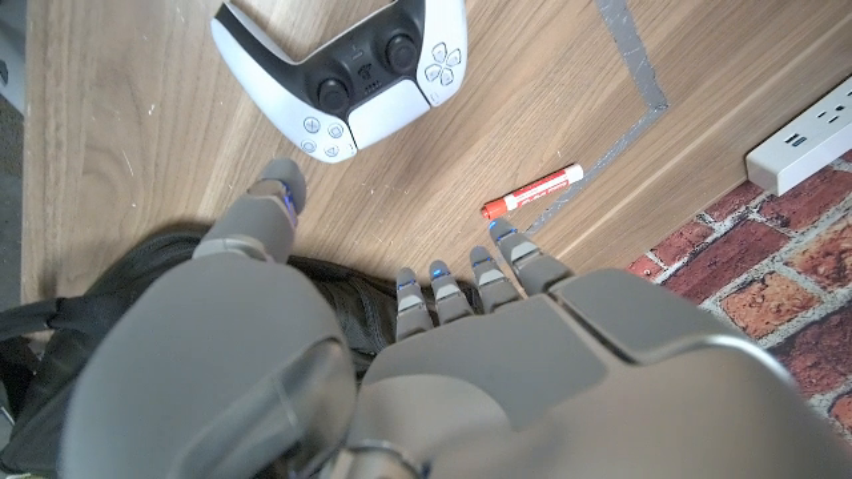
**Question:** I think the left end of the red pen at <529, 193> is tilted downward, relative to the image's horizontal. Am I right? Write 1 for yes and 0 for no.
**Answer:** 1

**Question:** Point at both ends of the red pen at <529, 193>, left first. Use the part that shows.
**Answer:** <482, 215> and <582, 168>

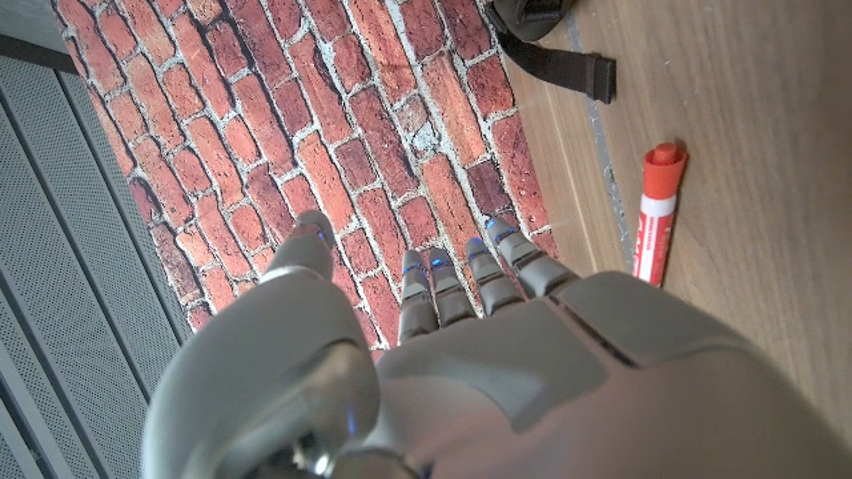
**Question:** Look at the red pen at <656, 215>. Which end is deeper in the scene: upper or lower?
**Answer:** Lower.

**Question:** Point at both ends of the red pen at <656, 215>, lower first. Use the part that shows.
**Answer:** <646, 284> and <667, 143>

